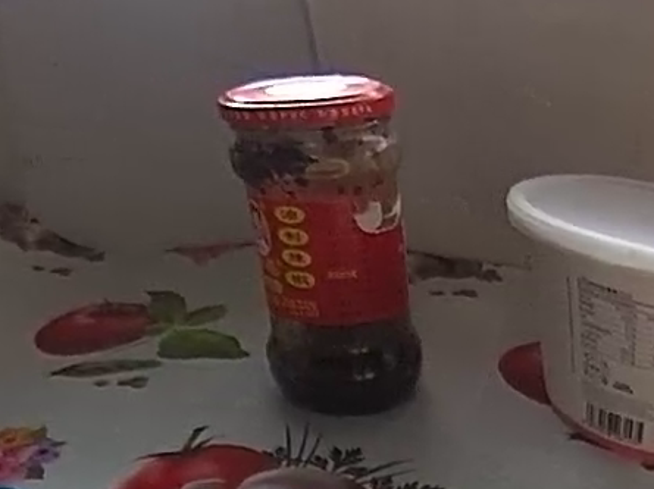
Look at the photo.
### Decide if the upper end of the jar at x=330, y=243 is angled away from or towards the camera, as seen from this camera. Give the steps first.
Ends: upper x=299, y=76; lower x=352, y=413
Axis, lower to upper (right, down, forward): x=-0.10, y=-0.94, z=-0.31
Result: towards the camera

